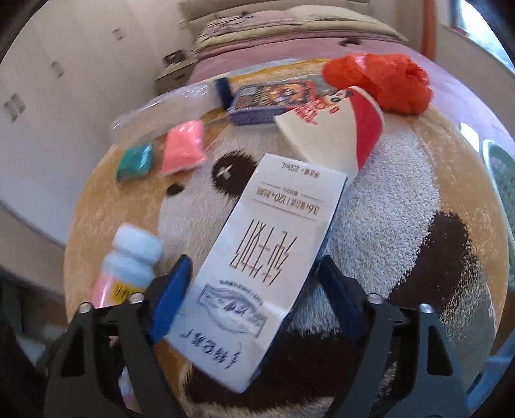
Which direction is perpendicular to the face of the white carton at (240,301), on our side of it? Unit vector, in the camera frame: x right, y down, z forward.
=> [-0.21, -0.49, -0.84]
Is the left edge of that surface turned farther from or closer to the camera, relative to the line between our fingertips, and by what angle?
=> Farther from the camera by 12 deg
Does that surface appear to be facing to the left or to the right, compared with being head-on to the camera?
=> To the left
